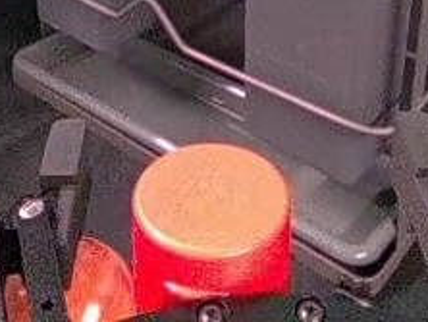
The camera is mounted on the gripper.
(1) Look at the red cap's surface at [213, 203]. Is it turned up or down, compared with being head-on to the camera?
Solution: Up
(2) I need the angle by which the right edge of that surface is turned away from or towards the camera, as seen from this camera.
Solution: 0 deg
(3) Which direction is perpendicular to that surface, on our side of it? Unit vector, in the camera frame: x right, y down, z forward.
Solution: x=0.00, y=-0.76, z=-0.65
